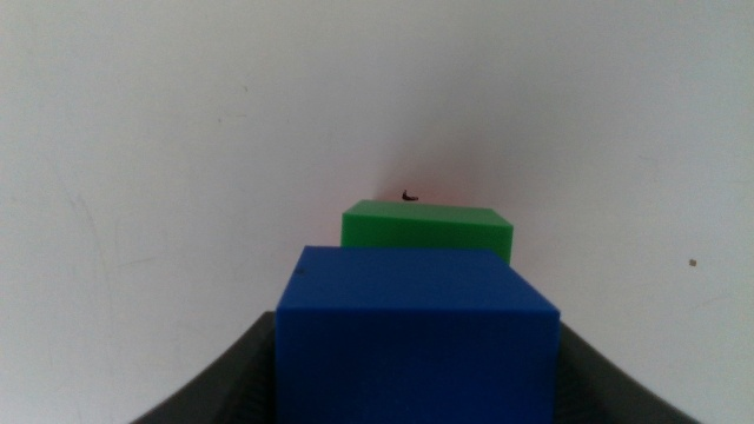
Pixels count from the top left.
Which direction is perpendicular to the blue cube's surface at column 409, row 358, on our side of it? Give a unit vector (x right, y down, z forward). [0.03, 0.12, -0.99]
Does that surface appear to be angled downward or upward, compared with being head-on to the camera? down
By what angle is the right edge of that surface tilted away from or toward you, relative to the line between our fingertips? 2 degrees away
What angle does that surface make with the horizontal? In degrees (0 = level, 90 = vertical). 5 degrees
